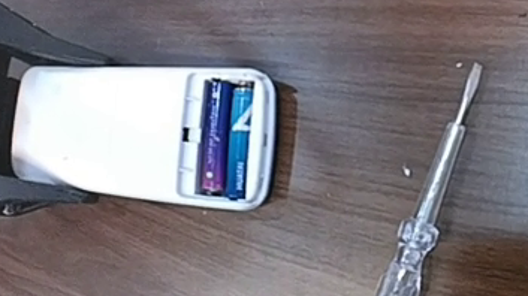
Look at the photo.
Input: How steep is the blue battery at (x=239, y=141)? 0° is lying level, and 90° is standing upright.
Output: 3°
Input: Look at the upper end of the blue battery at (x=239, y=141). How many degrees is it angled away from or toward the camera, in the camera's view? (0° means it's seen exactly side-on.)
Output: away from the camera by 4°
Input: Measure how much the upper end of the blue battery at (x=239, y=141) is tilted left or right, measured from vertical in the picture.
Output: right by 5°
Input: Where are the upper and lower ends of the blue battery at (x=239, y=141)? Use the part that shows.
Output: (x=245, y=83) and (x=234, y=199)
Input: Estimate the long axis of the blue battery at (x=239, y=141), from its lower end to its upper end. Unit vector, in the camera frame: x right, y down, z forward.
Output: (0.09, -0.99, 0.07)
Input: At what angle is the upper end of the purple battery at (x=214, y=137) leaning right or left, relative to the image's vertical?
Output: right by 5°
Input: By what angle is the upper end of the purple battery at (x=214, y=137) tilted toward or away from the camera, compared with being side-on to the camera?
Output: away from the camera by 5°
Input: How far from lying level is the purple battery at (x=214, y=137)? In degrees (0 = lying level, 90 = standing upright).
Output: 3°
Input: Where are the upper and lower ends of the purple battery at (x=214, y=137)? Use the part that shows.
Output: (x=220, y=80) and (x=210, y=195)
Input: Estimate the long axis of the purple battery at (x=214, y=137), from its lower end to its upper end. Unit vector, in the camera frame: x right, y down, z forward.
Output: (0.08, -0.99, 0.07)
